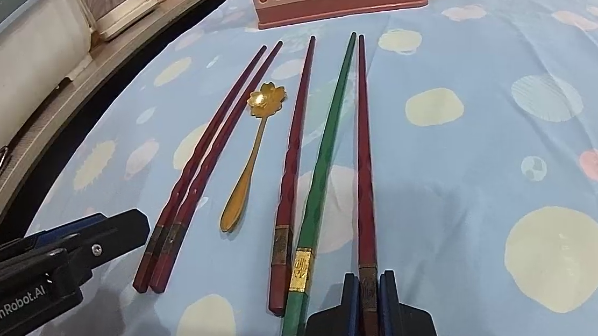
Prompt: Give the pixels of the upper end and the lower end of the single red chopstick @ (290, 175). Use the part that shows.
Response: (313, 36) and (277, 316)

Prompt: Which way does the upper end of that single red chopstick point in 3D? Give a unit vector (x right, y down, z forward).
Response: [0.08, -0.72, 0.69]

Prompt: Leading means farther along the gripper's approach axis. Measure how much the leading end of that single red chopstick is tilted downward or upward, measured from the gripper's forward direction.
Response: 37° up.

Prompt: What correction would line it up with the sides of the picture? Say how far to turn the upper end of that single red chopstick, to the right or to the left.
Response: Turn it 7° left.

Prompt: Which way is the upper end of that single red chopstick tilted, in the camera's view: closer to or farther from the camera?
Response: Farther.

